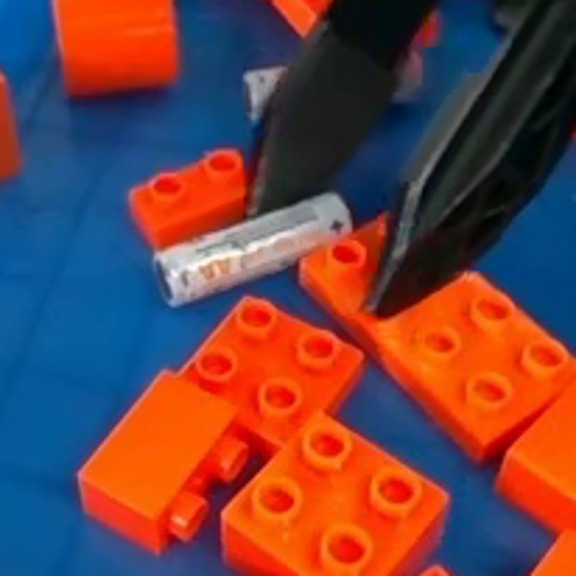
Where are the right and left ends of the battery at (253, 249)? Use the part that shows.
(347, 211) and (160, 285)
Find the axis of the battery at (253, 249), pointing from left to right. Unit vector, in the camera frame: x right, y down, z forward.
[0.86, -0.36, 0.36]
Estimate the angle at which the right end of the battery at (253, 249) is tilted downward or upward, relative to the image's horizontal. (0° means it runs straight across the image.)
Upward by 22 degrees.
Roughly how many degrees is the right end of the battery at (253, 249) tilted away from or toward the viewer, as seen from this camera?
Away from the viewer by 20 degrees.
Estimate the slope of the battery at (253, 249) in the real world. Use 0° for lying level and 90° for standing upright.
0 degrees.
